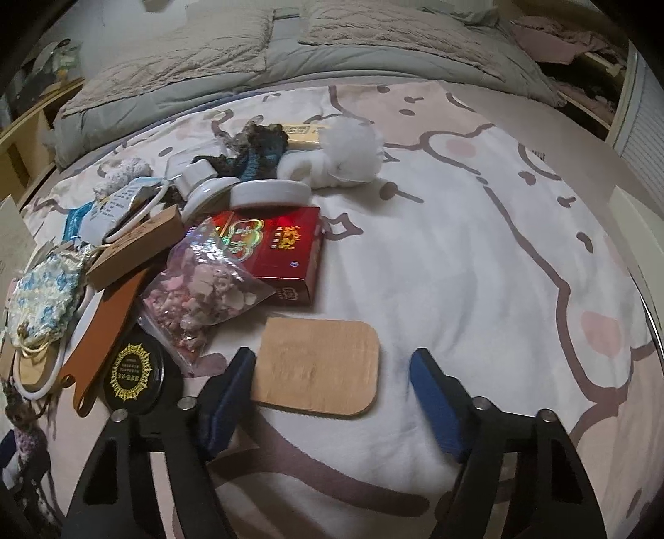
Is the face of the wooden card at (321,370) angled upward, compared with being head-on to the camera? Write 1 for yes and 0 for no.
1
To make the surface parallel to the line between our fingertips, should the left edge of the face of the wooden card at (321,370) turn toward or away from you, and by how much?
Turn it toward me by 5 deg.
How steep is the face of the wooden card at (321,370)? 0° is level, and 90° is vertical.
4 deg.
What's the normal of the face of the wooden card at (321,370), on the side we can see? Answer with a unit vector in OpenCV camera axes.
x=-0.08, y=-0.56, z=-0.82
